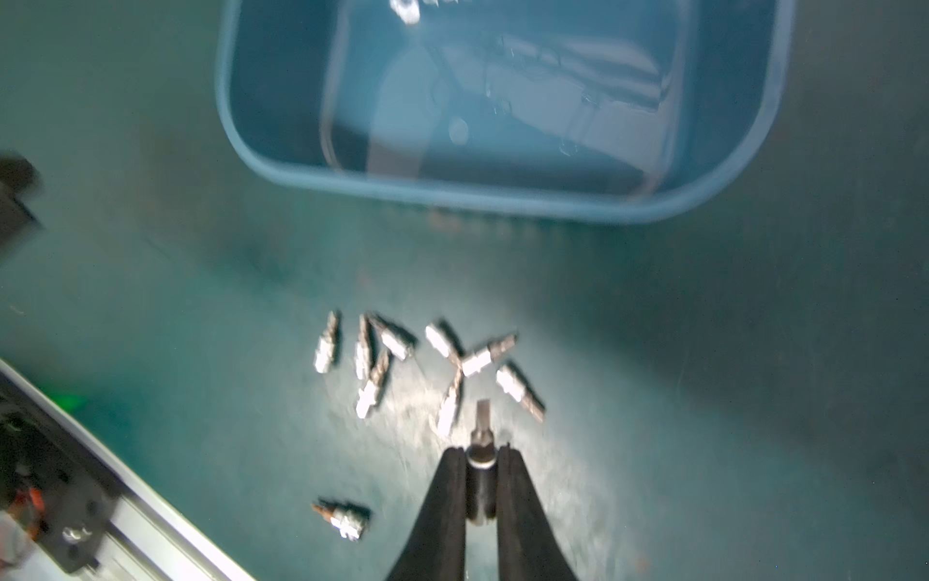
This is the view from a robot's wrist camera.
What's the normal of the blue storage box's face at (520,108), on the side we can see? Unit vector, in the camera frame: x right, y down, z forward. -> (-0.21, -0.05, -0.98)
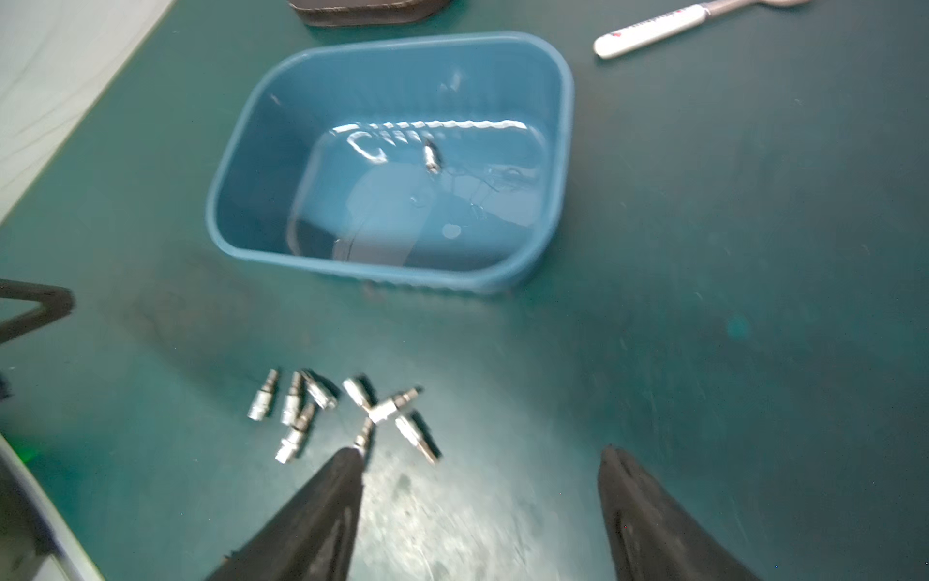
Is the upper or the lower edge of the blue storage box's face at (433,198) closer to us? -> The lower edge
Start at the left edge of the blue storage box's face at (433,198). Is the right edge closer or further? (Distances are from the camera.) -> Closer
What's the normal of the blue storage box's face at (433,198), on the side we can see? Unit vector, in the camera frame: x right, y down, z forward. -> (-0.21, -0.29, -0.93)
